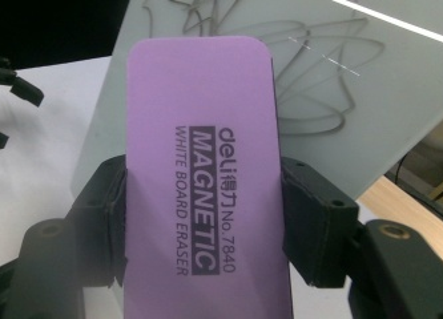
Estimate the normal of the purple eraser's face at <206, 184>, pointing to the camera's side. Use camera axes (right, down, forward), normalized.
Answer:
x=0.08, y=-0.09, z=-0.99
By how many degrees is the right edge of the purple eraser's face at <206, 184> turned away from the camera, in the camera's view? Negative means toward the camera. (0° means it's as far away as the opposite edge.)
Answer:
2
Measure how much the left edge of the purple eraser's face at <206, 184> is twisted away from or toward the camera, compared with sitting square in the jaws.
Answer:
5 deg away
